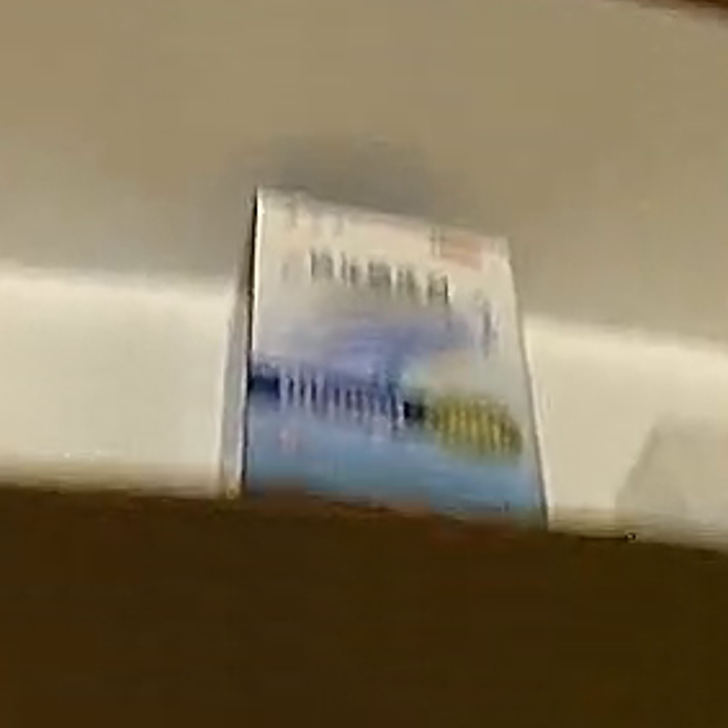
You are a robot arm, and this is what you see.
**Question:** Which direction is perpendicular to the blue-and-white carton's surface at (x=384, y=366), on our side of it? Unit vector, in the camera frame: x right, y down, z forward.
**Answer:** (0.24, -0.81, -0.54)

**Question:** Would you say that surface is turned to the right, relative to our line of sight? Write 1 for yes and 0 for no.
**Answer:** 1

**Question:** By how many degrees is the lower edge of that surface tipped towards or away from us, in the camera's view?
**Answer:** towards by 56 deg

